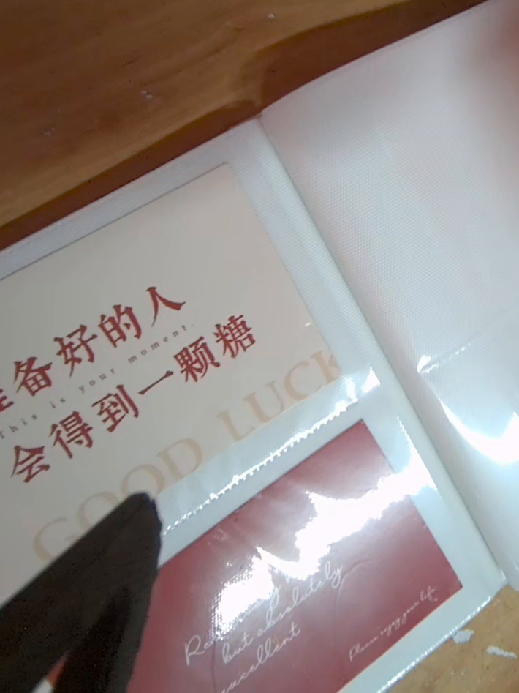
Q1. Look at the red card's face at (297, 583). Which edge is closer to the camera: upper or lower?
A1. The upper edge

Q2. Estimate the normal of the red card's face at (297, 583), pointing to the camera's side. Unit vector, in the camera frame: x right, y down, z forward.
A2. [0.01, 0.25, -0.97]

